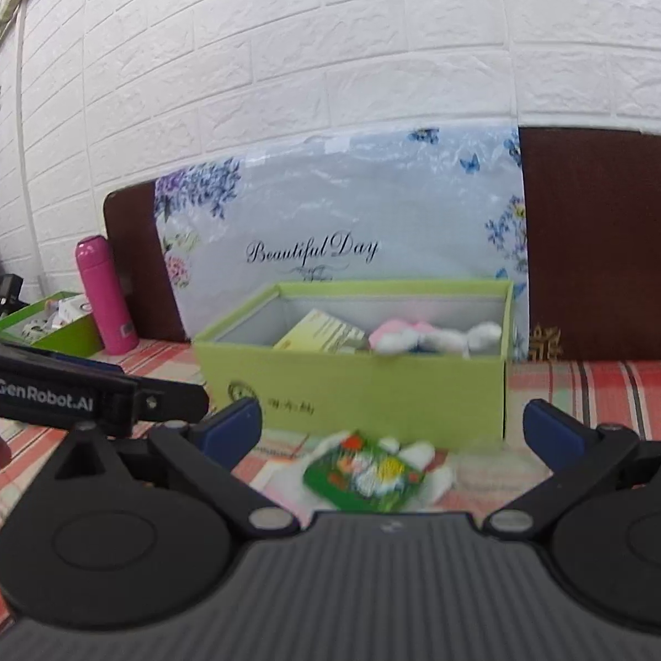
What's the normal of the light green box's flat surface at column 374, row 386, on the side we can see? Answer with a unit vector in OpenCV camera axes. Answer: (-0.42, 0.46, -0.78)
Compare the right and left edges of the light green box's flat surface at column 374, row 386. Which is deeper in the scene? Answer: the left edge
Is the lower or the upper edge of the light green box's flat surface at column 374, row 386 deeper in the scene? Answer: the lower edge
